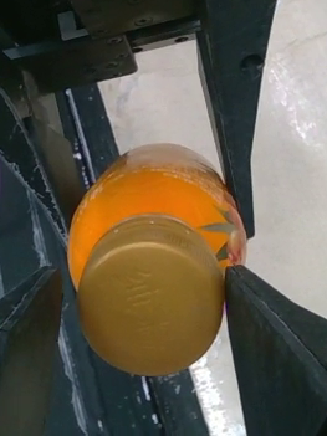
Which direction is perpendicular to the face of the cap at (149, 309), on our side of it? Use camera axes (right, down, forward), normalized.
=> [-0.05, 0.32, -0.95]
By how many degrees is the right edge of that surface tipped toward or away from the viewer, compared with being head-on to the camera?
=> toward by 5°
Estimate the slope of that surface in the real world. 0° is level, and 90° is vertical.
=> 31°
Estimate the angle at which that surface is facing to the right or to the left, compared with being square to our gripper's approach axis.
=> left by 6°
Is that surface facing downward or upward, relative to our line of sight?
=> down
